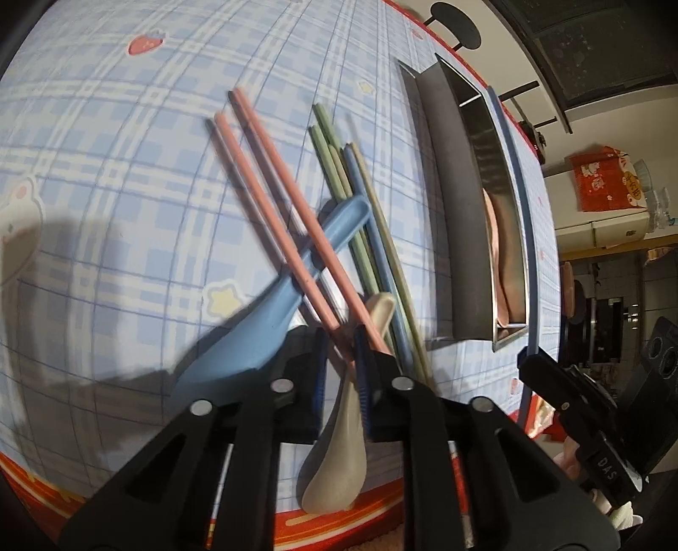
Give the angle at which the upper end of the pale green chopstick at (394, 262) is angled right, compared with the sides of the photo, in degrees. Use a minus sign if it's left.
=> -17
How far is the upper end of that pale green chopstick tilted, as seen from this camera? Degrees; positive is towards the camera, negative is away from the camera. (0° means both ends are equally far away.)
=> 8
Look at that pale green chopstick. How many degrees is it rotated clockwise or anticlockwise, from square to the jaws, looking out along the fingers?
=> anticlockwise by 19°
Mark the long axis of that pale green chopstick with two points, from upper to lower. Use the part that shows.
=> (352, 142) and (426, 383)
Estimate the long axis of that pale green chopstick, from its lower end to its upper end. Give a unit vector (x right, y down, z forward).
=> x=-0.31, y=-0.95, z=-0.09
